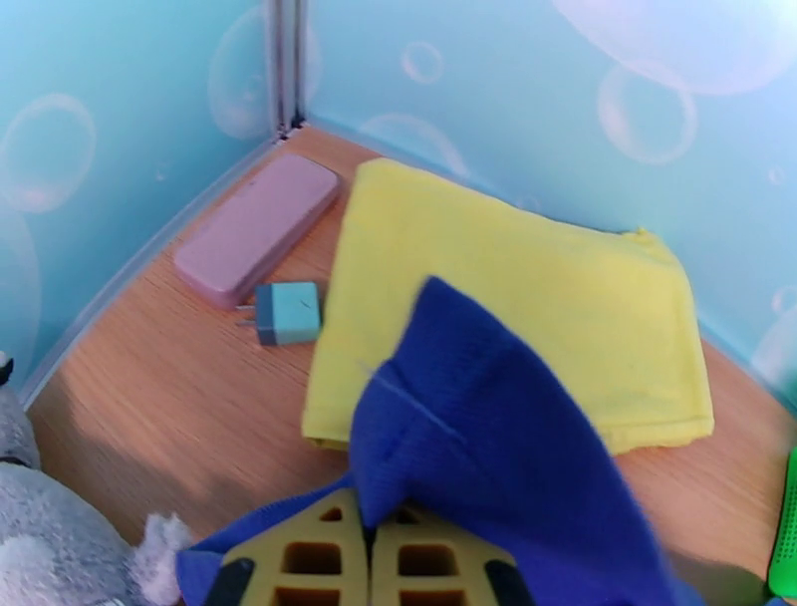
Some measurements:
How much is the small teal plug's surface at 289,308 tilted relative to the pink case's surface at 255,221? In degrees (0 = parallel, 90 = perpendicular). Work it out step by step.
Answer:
Normal (right, down, forward): x=0.19, y=-0.49, z=-0.85
Other normal: x=0.18, y=-0.52, z=-0.83
Result: 2°
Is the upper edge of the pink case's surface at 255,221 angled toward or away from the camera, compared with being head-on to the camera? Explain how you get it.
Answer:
Normal (right, down, forward): x=0.18, y=-0.52, z=-0.83
Result: away
